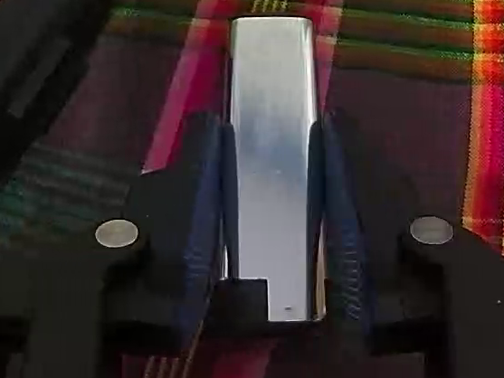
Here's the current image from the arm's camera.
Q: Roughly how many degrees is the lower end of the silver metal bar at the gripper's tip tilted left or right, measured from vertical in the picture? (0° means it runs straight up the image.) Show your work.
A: Ends: lower [281, 323]; upper [269, 16]
Result: 2 degrees right
